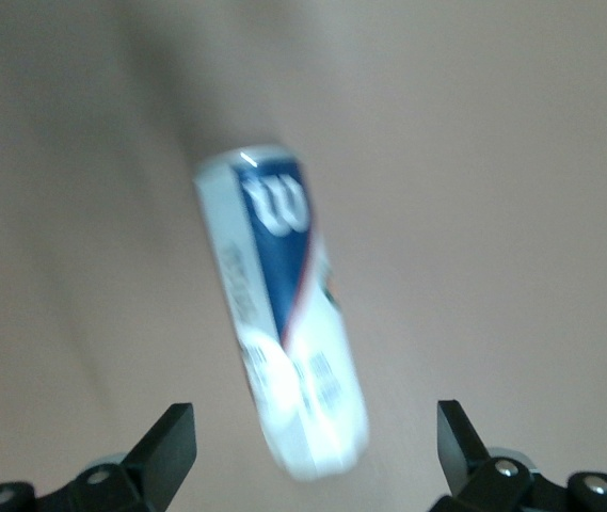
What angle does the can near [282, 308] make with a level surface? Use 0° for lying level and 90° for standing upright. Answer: 1 degree
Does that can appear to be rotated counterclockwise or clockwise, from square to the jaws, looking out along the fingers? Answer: CCW
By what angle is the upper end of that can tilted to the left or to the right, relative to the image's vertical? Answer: 15 degrees left
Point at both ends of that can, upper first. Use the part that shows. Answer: [240, 148] and [327, 477]
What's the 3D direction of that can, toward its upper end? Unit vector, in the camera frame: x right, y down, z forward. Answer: x=-0.25, y=-0.97, z=-0.04
